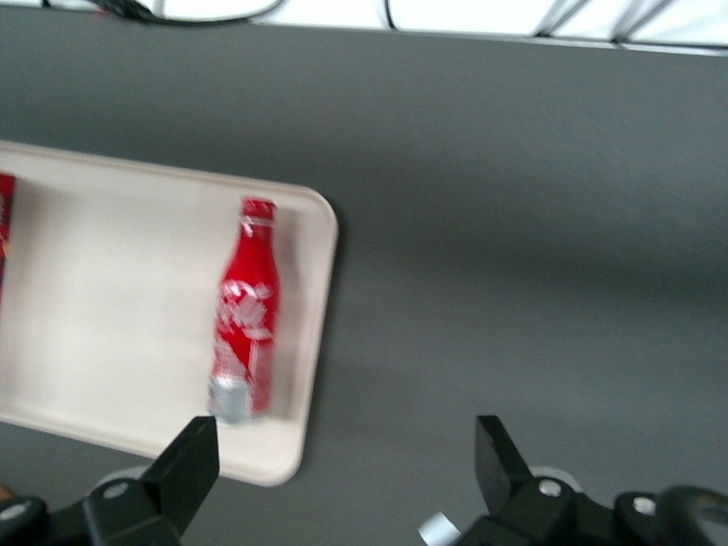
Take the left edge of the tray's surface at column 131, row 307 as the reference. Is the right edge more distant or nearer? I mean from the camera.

nearer

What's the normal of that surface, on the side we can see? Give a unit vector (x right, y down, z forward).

x=-0.14, y=-0.01, z=-0.99

